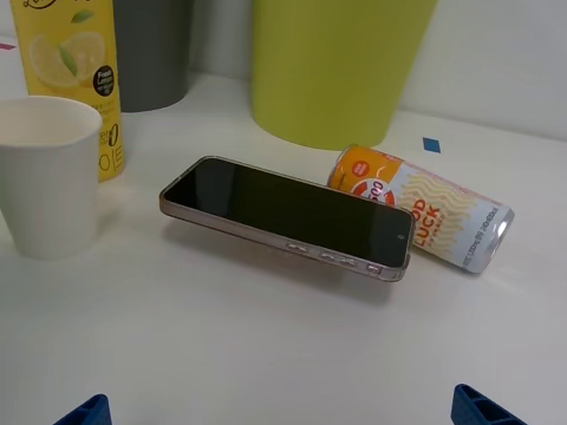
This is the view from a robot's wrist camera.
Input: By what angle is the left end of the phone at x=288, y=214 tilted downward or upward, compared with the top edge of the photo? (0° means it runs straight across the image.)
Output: 17° up
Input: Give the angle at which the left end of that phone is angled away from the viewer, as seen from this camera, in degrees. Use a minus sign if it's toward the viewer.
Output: 14
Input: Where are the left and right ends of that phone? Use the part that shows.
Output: x=165, y=175 and x=411, y=253
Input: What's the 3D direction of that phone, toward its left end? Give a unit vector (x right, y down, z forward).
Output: [-0.93, -0.29, 0.23]
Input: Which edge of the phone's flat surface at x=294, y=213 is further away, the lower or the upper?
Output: upper
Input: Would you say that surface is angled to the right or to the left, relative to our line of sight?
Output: right
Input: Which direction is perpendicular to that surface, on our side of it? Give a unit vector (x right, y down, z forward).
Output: [0.14, -0.84, -0.52]
